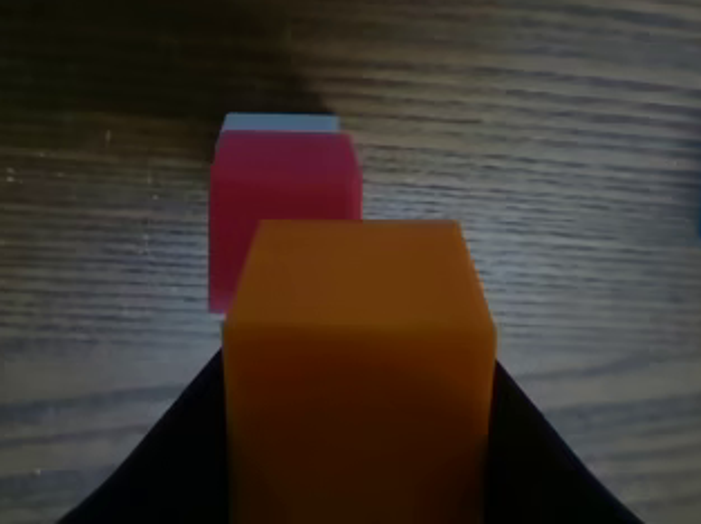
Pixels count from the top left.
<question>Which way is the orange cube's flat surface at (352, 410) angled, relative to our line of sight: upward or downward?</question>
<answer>Down</answer>
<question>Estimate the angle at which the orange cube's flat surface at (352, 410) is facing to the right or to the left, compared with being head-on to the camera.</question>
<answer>Right by 3 degrees</answer>
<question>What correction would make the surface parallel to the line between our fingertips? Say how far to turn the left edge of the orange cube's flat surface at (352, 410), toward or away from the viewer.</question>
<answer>Turn it away from the viewer by 6 degrees</answer>
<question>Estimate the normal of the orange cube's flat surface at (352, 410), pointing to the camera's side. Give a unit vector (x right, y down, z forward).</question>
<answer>x=0.04, y=0.38, z=-0.92</answer>
